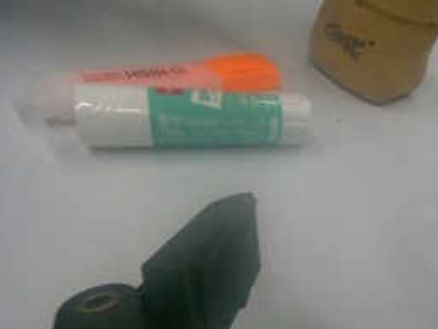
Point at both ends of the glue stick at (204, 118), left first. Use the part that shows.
(75, 116) and (309, 120)

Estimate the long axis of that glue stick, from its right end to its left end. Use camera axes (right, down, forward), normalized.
(-0.99, 0.05, -0.10)

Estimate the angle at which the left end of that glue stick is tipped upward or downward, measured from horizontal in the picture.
up by 1°

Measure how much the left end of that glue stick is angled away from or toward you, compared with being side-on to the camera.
toward by 4°

